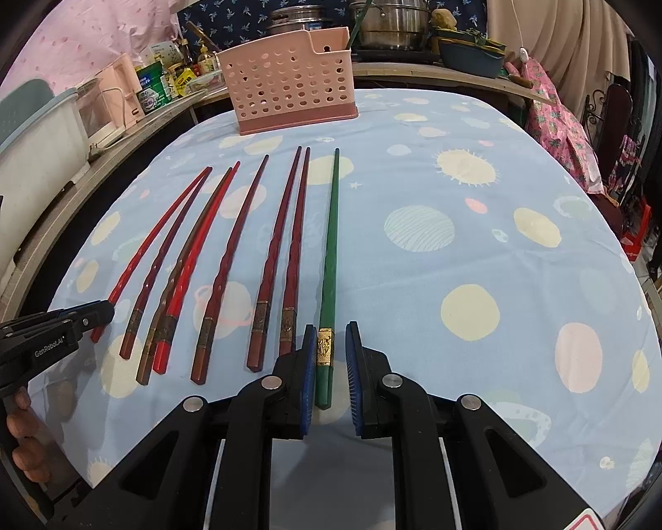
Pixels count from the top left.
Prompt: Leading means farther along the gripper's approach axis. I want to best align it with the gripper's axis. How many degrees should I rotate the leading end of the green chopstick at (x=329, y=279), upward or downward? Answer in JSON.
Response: {"turn": "down", "degrees": 37}

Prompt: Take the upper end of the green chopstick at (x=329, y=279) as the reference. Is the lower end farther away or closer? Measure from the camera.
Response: closer

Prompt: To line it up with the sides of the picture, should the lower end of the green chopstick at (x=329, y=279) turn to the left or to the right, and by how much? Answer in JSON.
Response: {"turn": "right", "degrees": 3}

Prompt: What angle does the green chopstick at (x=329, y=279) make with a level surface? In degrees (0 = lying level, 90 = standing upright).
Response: 0 degrees

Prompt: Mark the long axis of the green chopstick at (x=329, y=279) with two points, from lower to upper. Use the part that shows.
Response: (x=322, y=409) and (x=337, y=148)

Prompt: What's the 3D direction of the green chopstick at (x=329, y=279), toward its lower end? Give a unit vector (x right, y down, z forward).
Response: [-0.04, 0.78, -0.63]

